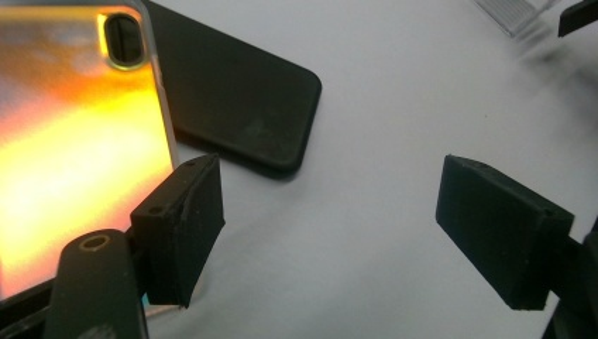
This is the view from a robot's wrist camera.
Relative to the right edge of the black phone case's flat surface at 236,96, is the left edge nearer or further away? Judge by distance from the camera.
nearer
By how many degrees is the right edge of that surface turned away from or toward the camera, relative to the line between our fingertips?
17 degrees away
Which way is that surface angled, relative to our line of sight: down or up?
up
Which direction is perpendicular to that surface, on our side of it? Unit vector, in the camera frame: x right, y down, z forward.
x=0.29, y=-0.40, z=-0.87
